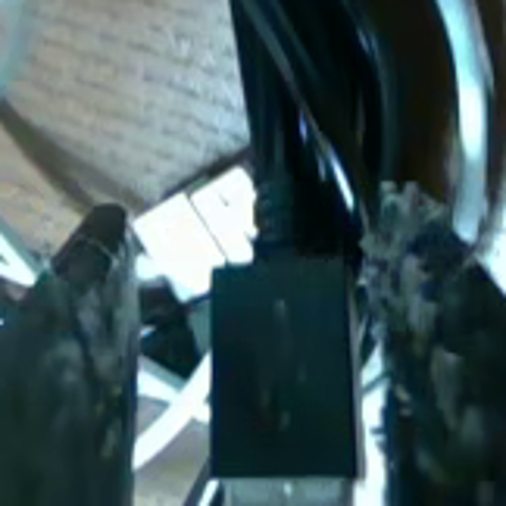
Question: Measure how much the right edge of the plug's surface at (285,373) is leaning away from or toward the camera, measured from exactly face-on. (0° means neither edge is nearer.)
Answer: 0 degrees

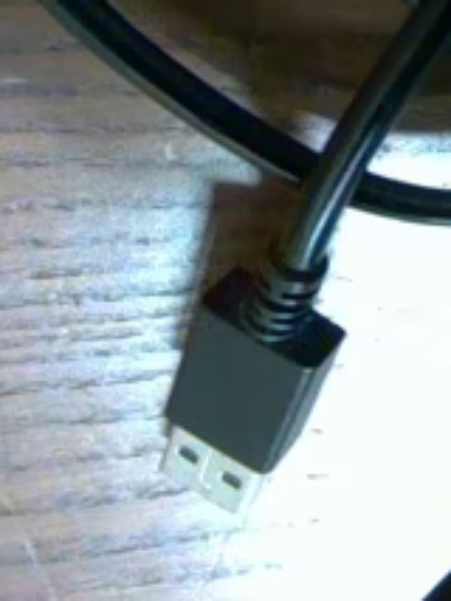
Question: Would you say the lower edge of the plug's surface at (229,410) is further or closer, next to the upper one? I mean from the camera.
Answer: further

